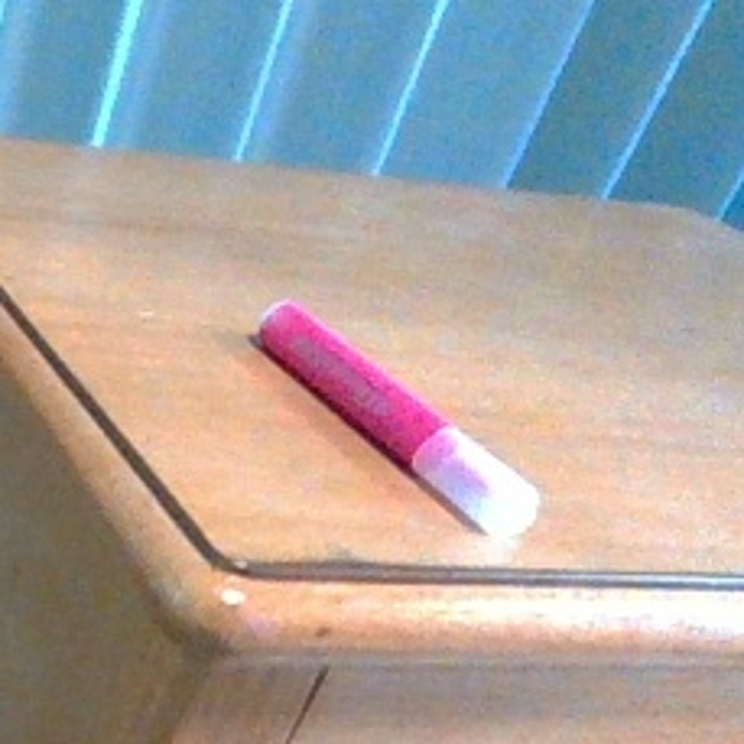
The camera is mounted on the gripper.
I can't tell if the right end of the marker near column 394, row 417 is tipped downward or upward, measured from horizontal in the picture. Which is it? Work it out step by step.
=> Ends: right column 528, row 527; left column 266, row 311
Result: downward
